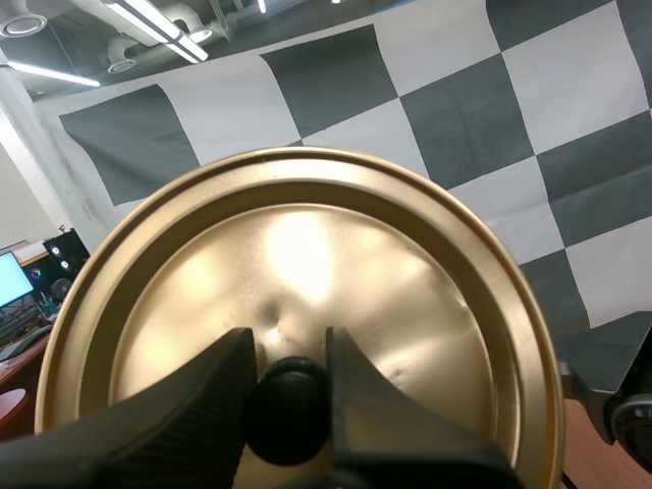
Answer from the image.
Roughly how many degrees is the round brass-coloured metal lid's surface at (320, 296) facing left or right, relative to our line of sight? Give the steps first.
Normal (right, down, forward): [-0.04, -0.16, -0.99]
Result: 3 degrees left.

